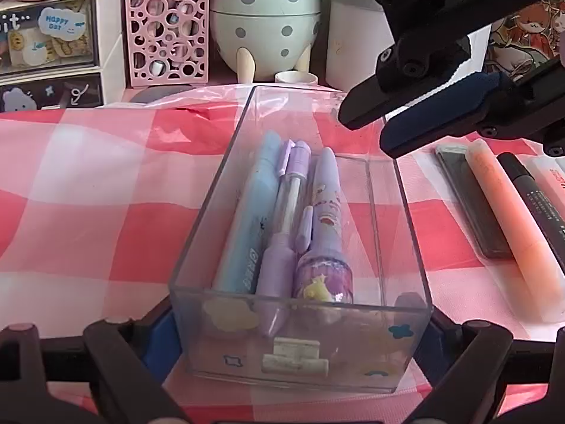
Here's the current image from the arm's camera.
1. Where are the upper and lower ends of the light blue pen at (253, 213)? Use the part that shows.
(276, 132) and (231, 293)
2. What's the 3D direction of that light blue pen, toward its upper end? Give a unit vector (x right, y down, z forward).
[0.11, -0.59, 0.80]
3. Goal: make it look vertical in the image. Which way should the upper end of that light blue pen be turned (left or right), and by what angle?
Turn it left by 15°
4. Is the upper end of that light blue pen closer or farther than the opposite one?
Farther
